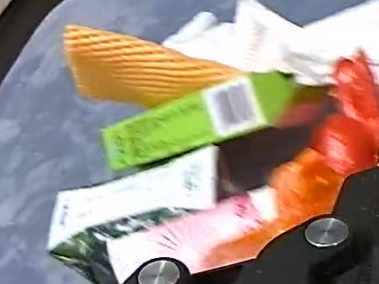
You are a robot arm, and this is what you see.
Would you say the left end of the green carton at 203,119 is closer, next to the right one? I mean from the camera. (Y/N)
N
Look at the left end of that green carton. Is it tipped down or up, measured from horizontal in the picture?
Down.
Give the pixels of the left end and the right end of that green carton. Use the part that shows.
105,155 and 303,83
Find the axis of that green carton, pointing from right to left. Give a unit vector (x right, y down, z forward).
(-0.64, 0.22, 0.73)
